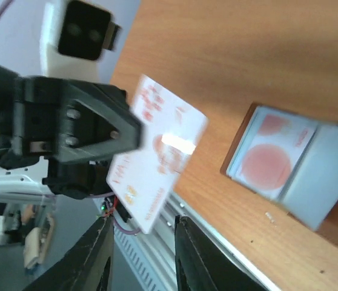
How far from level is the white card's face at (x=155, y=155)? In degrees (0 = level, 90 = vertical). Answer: 14°
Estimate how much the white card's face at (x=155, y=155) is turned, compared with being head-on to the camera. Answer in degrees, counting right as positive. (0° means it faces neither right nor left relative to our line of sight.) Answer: -47
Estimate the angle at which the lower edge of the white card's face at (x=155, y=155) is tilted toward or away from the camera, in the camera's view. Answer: Away by 5°
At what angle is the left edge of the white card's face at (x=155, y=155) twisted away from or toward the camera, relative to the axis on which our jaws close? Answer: Away by 49°
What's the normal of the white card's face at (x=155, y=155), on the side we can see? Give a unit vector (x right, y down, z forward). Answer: [-0.68, 0.03, -0.73]
